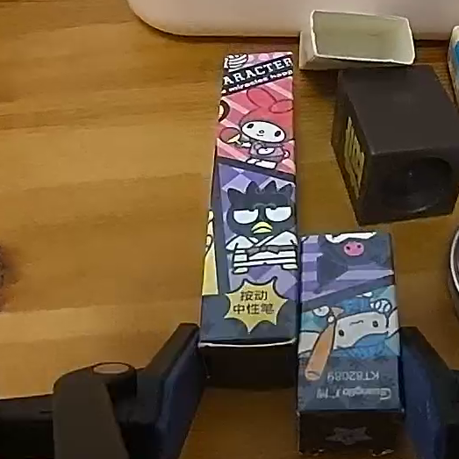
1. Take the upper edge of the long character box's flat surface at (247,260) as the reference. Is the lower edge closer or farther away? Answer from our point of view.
Closer
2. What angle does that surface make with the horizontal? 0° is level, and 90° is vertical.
3°
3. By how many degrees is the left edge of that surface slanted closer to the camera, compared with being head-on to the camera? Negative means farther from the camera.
-4
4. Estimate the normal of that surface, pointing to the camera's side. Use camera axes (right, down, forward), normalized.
x=-0.08, y=-0.63, z=-0.77
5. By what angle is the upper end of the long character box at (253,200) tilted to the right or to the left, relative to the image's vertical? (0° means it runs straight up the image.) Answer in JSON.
{"direction": "right", "degrees": 2}
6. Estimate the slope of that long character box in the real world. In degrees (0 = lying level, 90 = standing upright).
2°
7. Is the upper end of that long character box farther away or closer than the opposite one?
Farther away
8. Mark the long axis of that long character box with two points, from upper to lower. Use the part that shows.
(259,51) and (250,350)
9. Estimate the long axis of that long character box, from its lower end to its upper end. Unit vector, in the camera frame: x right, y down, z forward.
x=0.05, y=-0.75, z=0.66
